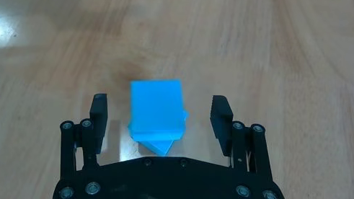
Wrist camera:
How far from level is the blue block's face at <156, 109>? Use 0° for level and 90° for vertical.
1°

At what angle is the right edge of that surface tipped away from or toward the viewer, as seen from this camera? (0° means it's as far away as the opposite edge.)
2° away from the viewer

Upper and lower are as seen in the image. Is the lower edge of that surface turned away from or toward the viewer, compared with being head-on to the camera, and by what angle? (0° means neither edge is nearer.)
16° toward the viewer

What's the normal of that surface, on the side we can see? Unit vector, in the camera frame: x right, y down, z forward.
x=0.10, y=-0.31, z=-0.95

